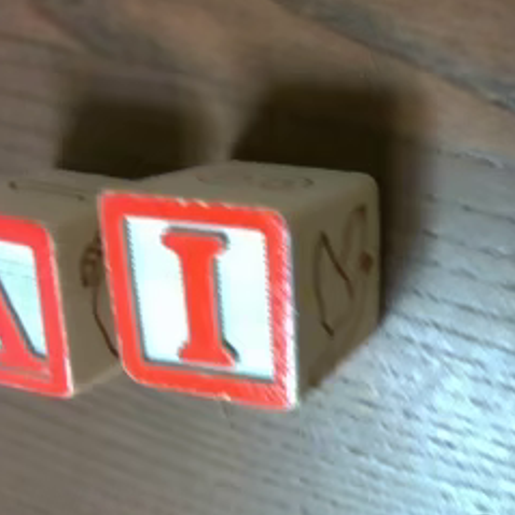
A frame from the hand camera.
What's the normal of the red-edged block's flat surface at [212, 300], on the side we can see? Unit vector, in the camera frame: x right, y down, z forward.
[-0.52, 0.24, -0.82]
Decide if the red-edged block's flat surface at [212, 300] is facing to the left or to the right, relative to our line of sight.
left
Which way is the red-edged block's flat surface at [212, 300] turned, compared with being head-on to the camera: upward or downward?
down
